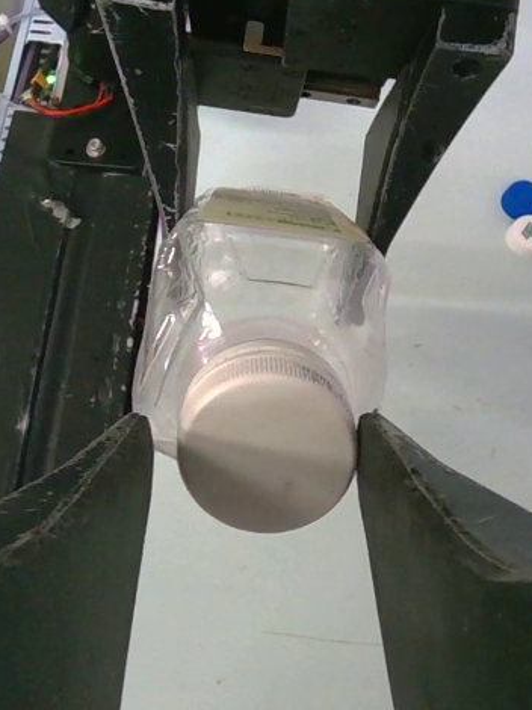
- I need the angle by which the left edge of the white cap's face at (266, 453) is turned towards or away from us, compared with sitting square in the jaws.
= 0°
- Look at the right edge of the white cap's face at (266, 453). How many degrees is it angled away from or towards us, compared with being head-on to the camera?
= away from us by 1°
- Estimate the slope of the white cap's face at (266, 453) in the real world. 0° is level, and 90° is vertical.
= 39°
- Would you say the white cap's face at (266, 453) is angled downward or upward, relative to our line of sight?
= downward
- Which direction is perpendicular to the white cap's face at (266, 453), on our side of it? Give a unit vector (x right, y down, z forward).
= (0.01, 0.35, -0.94)
